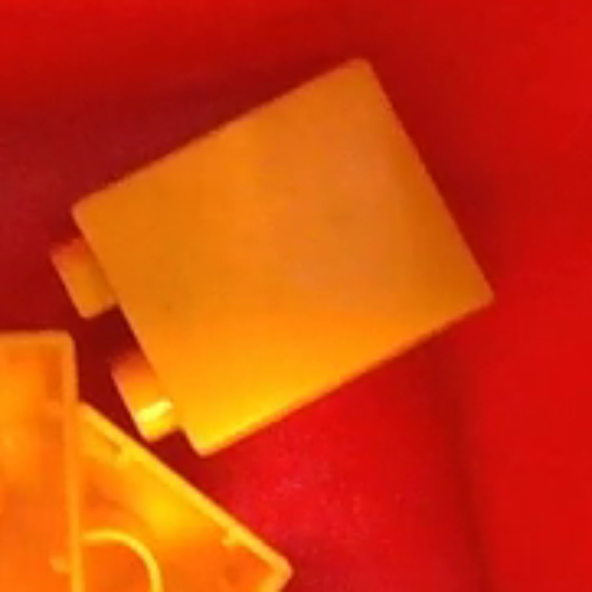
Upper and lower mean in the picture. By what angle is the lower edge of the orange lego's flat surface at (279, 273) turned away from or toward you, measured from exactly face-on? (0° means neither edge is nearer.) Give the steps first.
Normal (right, down, forward): x=0.16, y=0.03, z=-0.99
Result: 1 deg away

